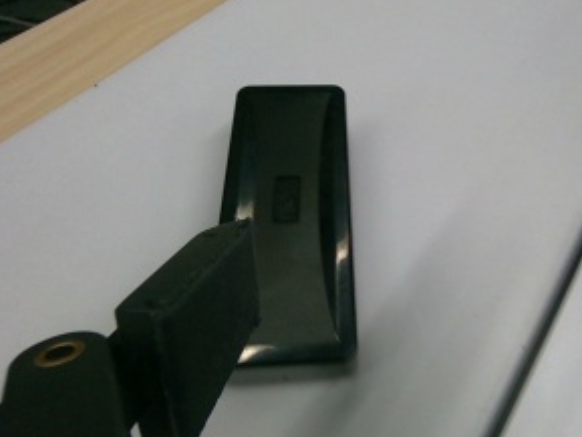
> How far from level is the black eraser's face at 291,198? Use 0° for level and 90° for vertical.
2 degrees
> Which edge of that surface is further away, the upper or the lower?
Upper
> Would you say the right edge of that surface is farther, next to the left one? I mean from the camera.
Nope
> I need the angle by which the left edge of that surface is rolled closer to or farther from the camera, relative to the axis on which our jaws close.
Closer by 3 degrees
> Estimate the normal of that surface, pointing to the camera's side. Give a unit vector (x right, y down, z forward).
x=-0.13, y=-0.49, z=-0.87
